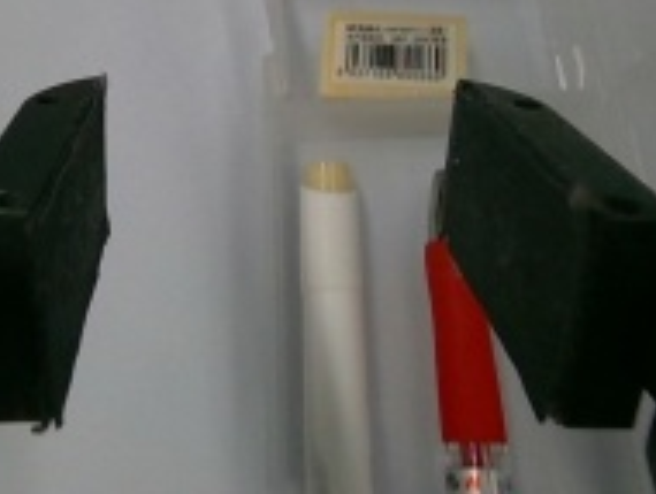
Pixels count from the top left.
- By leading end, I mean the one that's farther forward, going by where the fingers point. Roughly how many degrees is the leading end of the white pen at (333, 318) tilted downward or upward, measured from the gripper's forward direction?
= 57 deg up
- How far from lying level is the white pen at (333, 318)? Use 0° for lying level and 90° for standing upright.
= 11 deg
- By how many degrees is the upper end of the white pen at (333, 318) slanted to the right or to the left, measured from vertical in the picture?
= 2 deg left
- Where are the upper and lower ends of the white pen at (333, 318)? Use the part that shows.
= (329, 163) and (339, 493)
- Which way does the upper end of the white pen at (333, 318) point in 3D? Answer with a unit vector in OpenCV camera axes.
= x=-0.01, y=-1.00, z=0.05
